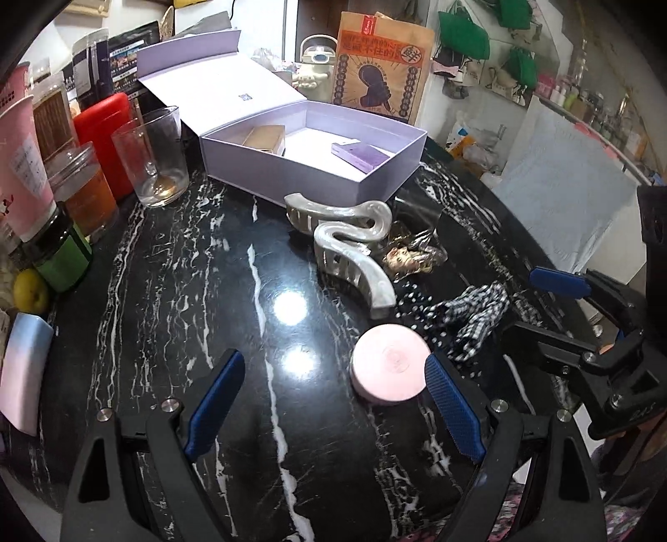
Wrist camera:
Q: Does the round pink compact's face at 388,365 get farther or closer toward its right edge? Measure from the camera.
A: Farther.
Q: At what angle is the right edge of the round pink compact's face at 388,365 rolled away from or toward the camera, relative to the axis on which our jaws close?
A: 3 deg away from the camera.
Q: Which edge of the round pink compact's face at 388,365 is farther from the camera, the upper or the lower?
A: The upper edge.
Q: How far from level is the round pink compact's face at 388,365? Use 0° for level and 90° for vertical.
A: 2 deg.
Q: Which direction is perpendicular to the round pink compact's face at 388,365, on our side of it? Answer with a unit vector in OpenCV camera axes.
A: [0.07, -0.62, -0.78]
